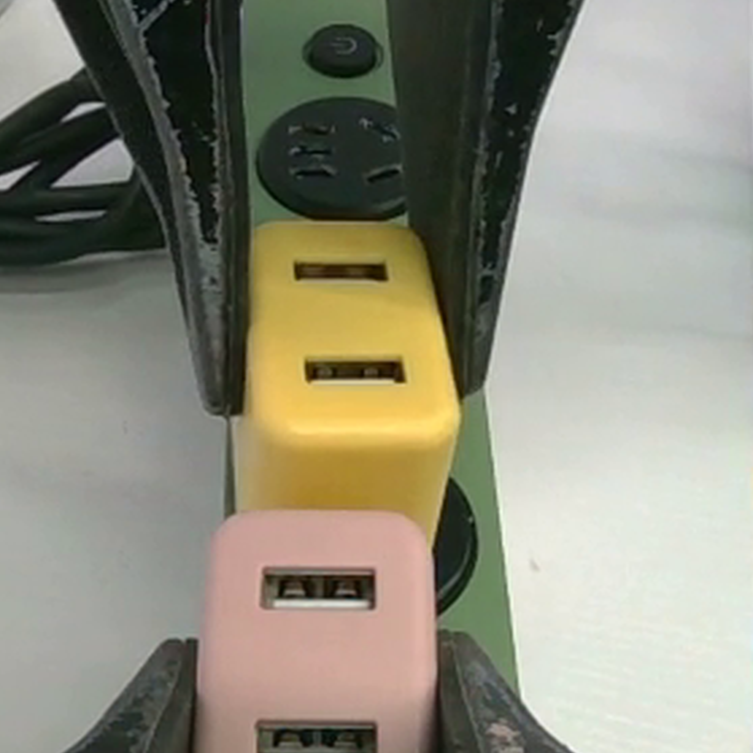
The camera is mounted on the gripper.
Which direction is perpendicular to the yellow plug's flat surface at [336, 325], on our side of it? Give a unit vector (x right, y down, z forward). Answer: [0.07, -0.63, -0.77]
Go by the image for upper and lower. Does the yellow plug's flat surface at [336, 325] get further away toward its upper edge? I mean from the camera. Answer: yes
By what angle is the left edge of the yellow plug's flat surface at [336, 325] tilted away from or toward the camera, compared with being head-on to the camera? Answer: toward by 3°
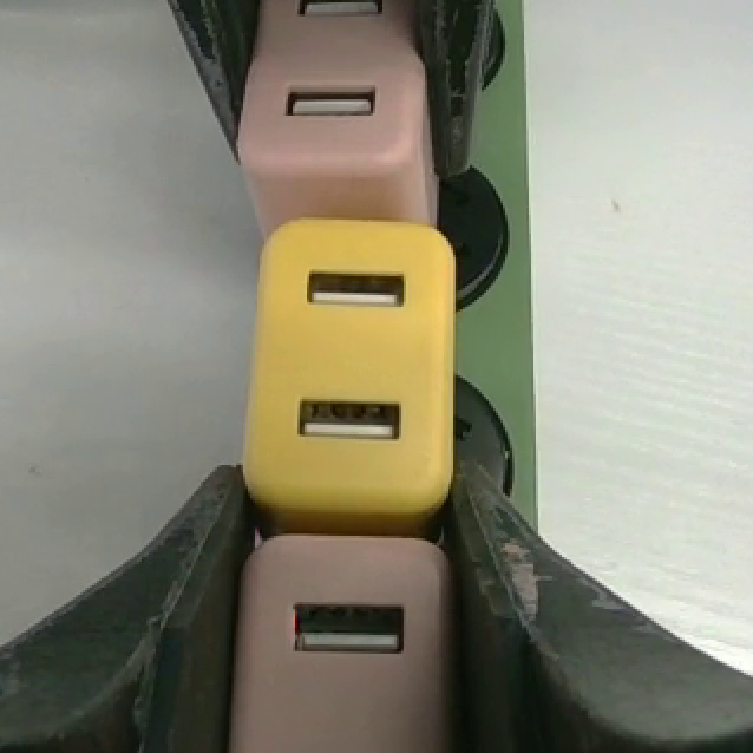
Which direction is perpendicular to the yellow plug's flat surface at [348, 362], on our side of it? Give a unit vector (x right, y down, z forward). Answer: [0.00, -0.38, -0.92]
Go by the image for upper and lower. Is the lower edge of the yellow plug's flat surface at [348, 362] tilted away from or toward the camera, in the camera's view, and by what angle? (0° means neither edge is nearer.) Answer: toward by 23°
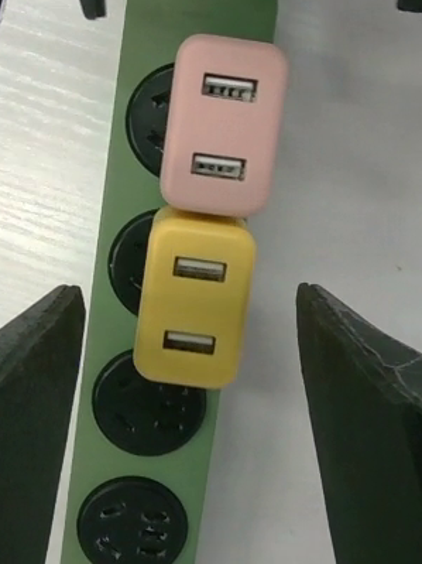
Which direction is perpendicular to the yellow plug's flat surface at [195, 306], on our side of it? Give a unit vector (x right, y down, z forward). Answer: [0.05, 0.20, -0.98]
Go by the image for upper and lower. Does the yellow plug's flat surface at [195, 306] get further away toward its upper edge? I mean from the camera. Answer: no
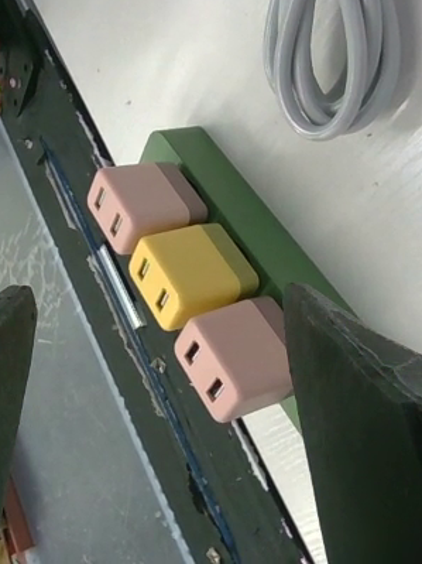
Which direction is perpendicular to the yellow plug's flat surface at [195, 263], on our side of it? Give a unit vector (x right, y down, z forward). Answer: [0.35, -0.60, -0.72]
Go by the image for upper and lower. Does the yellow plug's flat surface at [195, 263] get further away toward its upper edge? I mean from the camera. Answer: yes
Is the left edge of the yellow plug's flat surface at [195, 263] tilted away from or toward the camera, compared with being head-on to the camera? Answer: toward
